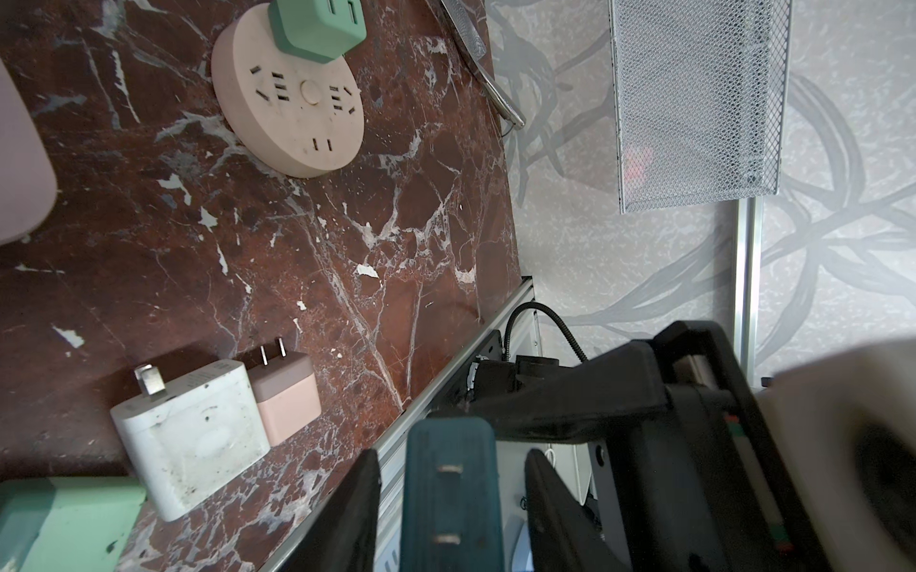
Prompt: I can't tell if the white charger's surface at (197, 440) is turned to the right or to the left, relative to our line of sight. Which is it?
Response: right

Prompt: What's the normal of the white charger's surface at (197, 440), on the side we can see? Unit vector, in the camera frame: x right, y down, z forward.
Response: [0.85, -0.02, -0.52]

